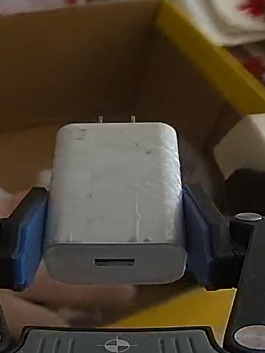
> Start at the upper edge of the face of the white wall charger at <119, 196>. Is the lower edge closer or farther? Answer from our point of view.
Closer.
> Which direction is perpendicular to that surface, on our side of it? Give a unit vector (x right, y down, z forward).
(0.01, -0.59, -0.81)
